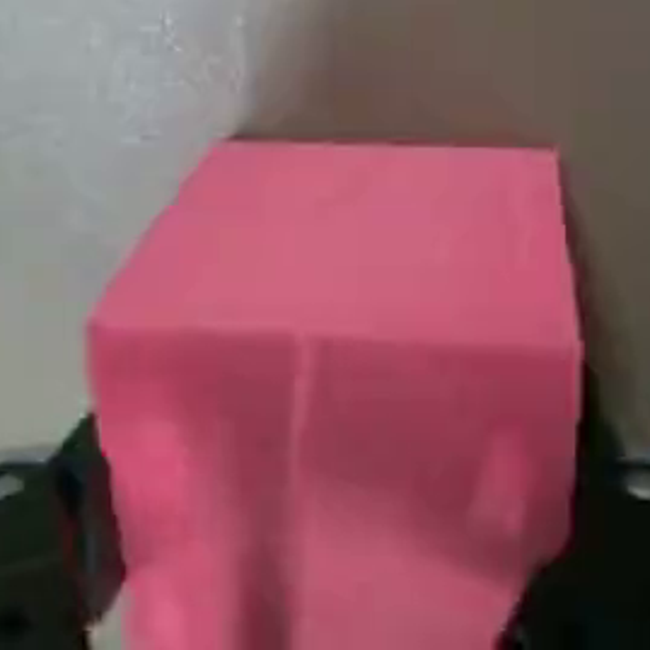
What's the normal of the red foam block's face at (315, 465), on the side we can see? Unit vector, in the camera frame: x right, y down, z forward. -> x=-0.14, y=0.51, z=-0.85
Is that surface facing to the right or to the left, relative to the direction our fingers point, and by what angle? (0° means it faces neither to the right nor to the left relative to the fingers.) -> 2 degrees left.
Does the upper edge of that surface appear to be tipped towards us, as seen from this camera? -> Yes.
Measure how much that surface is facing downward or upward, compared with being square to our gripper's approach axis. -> 9 degrees down.
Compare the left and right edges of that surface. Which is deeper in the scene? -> Left.
